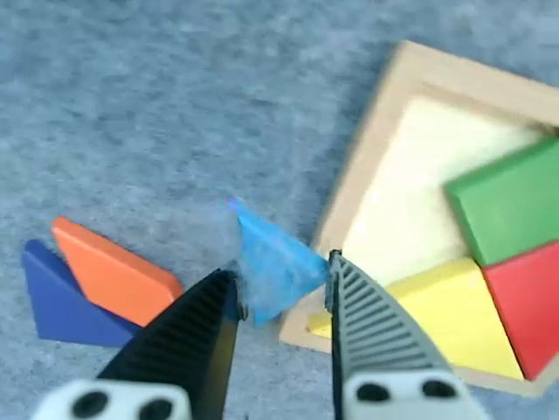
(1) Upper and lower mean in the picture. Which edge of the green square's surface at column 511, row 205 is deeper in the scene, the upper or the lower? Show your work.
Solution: Normal (right, down, forward): (-0.04, 0.47, -0.88)
Result: Lower.
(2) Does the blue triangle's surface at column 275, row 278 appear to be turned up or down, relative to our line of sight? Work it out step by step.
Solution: Normal (right, down, forward): (-0.12, 0.30, -0.95)
Result: Down.
